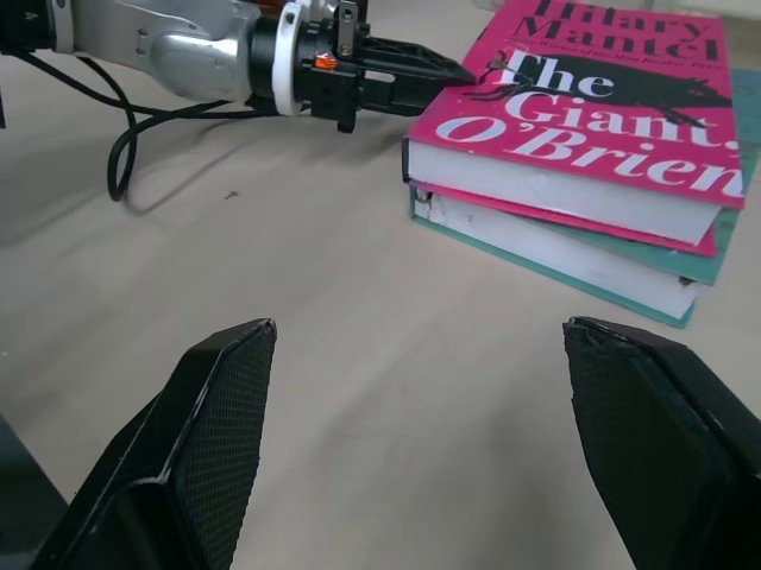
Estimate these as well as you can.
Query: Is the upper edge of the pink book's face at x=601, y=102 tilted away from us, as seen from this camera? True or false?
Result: true
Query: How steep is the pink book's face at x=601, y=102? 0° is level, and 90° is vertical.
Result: 1°
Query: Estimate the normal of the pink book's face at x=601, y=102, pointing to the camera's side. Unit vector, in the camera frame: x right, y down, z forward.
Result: (-0.05, -0.66, -0.75)
